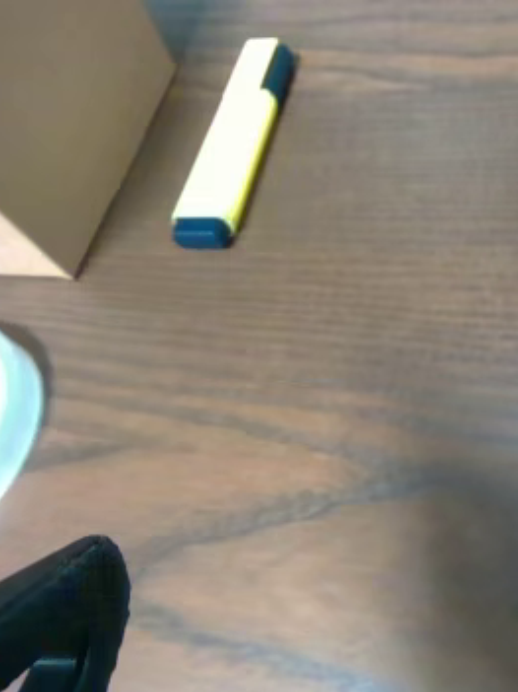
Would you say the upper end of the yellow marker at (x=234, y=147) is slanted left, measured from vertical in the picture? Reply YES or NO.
NO

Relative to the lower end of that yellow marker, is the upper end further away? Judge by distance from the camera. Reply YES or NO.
YES

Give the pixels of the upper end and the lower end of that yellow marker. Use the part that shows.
(x=275, y=38) and (x=195, y=251)

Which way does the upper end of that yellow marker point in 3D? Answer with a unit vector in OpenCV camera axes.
x=0.25, y=-0.88, z=0.40

